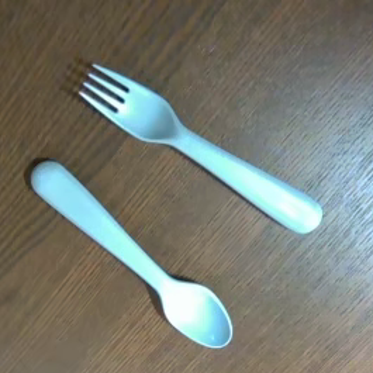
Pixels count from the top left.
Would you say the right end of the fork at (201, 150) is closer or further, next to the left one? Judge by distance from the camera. Further.
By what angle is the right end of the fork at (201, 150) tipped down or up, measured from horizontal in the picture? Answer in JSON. {"direction": "down", "degrees": 33}
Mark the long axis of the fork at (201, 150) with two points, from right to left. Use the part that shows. (317, 226) and (86, 76)
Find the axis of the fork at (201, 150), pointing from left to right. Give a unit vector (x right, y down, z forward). (0.82, 0.52, 0.24)
